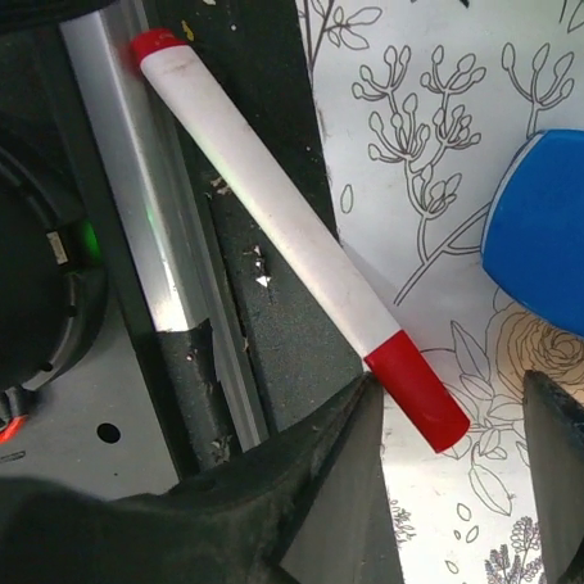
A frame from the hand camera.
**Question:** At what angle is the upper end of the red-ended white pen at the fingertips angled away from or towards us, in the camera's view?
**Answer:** away from us by 7°

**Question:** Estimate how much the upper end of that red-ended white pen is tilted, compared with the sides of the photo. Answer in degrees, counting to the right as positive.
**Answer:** -38

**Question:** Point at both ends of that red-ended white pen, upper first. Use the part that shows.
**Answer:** (144,32) and (458,440)

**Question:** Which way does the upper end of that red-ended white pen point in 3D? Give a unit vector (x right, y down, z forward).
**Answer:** x=-0.60, y=-0.80, z=0.08

